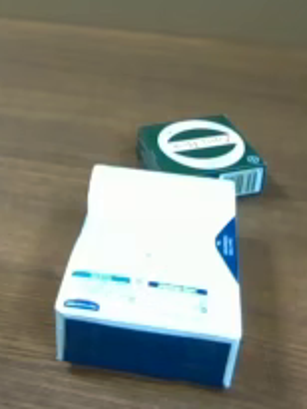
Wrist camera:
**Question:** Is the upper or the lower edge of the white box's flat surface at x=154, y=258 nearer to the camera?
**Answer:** Lower.

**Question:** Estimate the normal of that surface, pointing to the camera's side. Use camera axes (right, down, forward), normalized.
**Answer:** (0.06, -0.78, -0.62)

